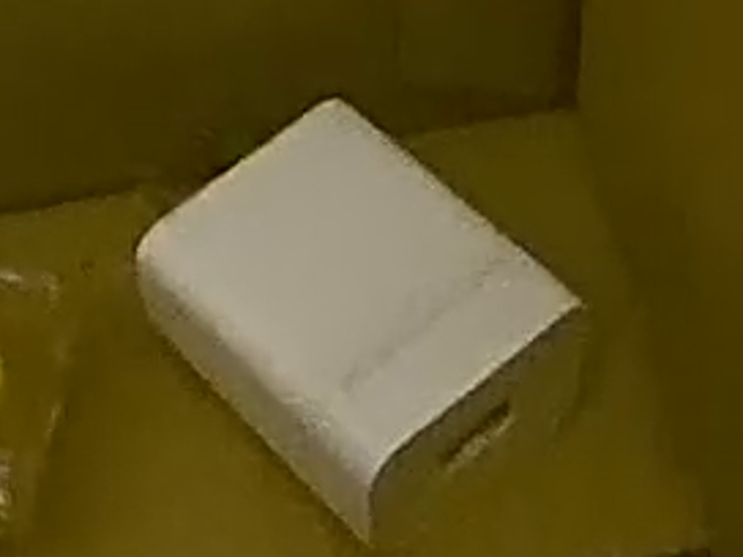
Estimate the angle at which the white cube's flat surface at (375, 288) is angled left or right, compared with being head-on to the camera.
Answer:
4° left
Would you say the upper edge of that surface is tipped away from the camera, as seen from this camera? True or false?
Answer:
true
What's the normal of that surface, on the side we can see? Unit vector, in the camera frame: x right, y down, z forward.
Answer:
(-0.06, -0.57, -0.82)
